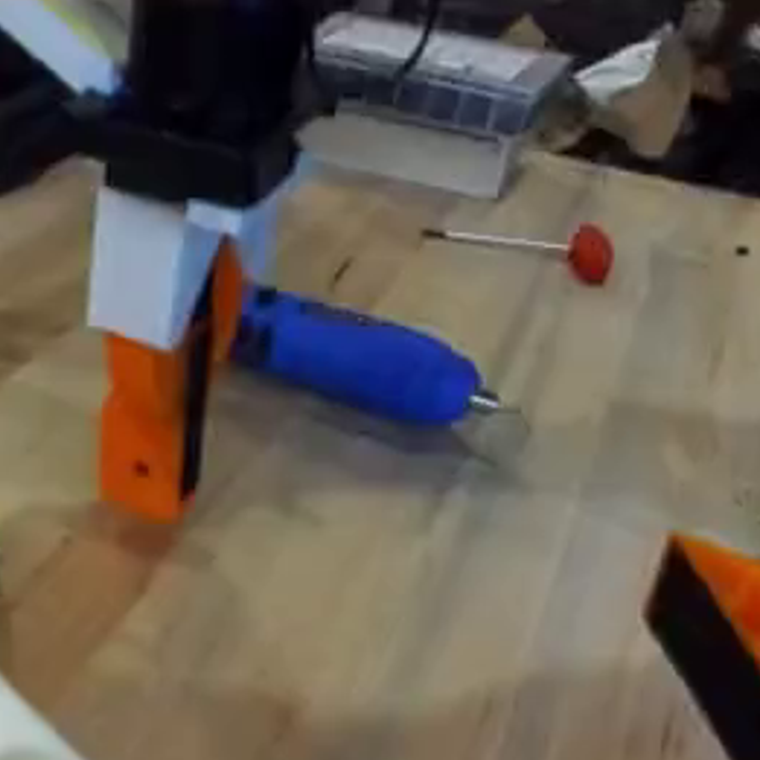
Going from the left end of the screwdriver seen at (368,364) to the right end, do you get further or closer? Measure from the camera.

Closer.

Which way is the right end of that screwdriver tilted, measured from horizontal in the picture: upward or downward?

Down.

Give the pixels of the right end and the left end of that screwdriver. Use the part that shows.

(499,407) and (240,322)

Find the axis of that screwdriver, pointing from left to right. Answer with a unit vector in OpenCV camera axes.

[0.92, 0.32, -0.22]

